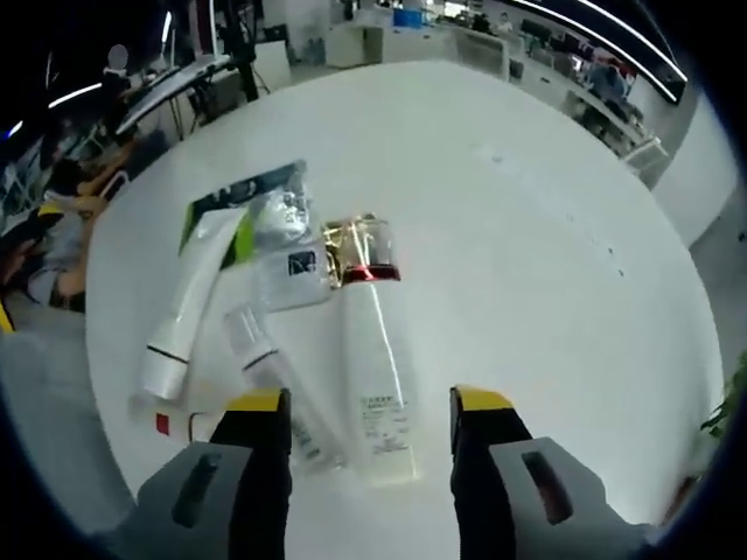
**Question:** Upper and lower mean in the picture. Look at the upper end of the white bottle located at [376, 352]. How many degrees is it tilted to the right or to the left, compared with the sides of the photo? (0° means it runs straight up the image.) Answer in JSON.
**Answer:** {"direction": "left", "degrees": 4}

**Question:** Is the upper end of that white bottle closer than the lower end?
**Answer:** No.

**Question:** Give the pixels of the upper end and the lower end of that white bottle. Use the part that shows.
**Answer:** [367, 218] and [384, 484]

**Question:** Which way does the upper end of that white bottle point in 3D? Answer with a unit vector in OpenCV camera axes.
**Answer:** (-0.06, -0.87, 0.48)

